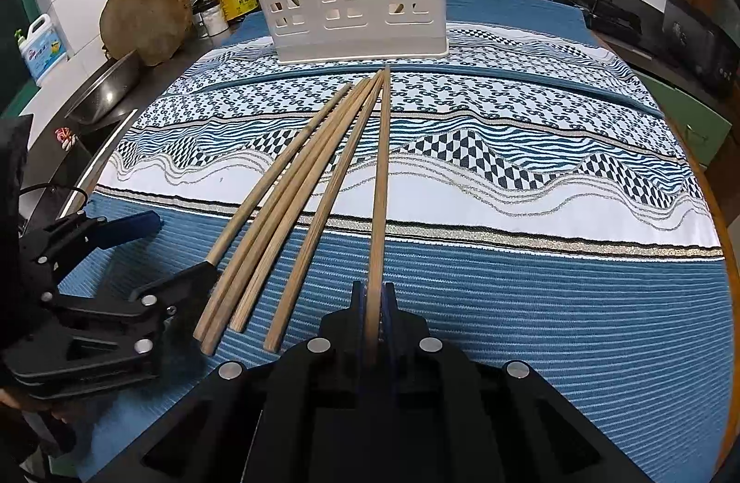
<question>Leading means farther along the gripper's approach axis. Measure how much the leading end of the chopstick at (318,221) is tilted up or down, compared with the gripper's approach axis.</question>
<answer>46 degrees up</answer>
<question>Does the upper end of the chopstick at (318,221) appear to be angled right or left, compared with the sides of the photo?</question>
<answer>Right</answer>
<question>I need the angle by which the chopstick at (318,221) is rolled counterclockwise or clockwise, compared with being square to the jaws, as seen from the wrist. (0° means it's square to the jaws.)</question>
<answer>21 degrees clockwise</answer>
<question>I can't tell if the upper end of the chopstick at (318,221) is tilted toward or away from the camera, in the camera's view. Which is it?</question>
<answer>Away from the camera</answer>
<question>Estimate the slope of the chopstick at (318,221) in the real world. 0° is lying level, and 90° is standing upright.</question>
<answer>0 degrees</answer>
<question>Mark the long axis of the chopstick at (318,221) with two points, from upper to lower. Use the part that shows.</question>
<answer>(375,94) and (269,351)</answer>
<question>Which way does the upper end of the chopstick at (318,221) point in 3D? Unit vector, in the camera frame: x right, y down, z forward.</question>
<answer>(0.27, -0.87, 0.41)</answer>
